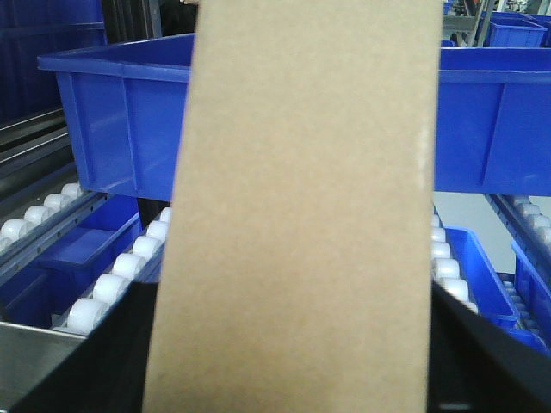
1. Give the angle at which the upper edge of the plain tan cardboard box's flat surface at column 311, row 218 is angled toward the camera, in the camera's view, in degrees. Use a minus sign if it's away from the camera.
-2
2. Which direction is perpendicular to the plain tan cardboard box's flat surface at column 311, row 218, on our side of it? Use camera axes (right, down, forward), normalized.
[-0.07, -0.06, -1.00]
